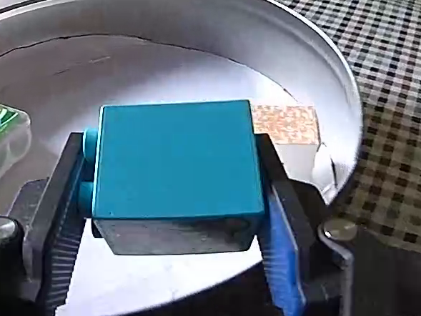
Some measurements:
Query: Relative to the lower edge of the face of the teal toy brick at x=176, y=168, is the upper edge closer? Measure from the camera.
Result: no
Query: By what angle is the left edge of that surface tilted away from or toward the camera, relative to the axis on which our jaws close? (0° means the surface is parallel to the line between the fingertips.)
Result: 3° away
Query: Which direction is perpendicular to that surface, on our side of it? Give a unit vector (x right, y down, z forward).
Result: [0.03, -0.47, -0.88]
